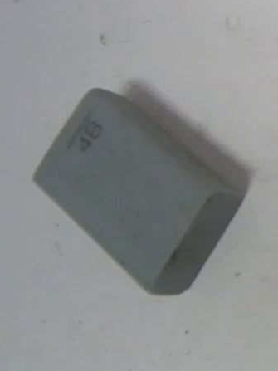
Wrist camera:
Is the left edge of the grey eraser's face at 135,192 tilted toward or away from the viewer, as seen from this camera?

Away.

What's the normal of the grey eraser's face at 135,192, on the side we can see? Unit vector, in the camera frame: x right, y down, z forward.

[-0.75, -0.16, -0.64]

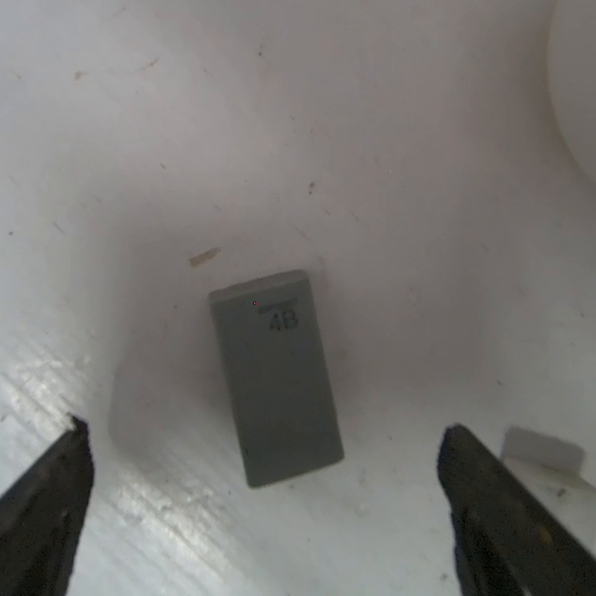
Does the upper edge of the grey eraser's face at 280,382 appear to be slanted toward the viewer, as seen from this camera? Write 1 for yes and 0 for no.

1

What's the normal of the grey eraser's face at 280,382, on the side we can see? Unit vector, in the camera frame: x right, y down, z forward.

[0.18, 0.25, -0.95]

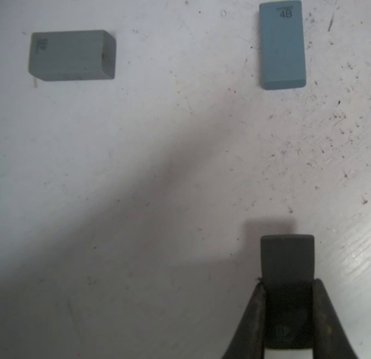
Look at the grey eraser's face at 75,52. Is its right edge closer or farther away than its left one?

Closer.

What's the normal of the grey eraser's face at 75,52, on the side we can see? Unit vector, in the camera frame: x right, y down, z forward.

[-0.47, -0.05, -0.88]

